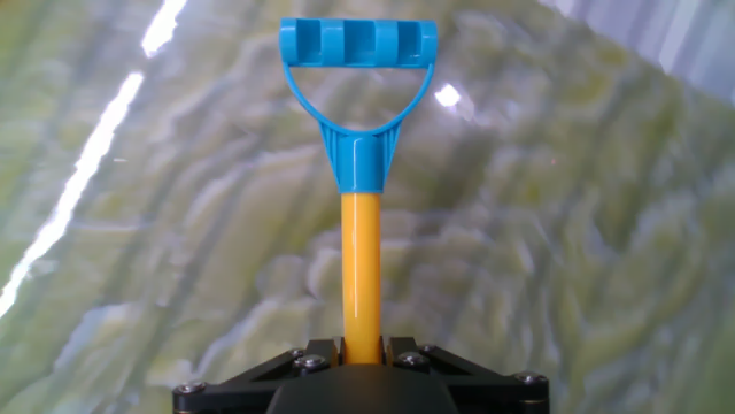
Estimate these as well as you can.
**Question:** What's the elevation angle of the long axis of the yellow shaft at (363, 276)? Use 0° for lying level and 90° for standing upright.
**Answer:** 3°

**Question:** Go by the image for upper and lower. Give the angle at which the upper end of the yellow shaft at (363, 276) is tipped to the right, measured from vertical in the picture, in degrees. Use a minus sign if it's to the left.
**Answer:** 0

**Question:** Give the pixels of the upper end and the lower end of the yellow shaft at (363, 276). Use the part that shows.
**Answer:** (363, 193) and (362, 363)

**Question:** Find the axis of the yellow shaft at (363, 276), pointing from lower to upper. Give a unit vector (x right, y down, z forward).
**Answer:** (0.01, -1.00, 0.00)

